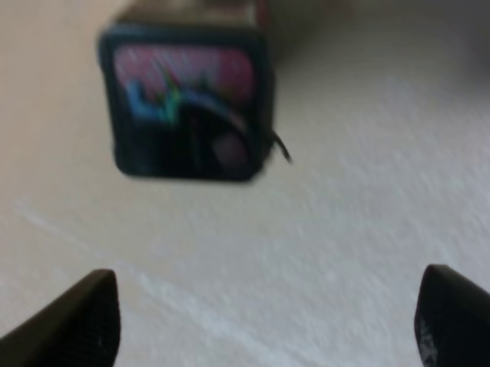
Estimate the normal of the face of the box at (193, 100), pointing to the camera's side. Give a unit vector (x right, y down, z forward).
(-0.03, 0.53, -0.85)
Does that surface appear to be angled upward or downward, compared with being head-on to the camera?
Down
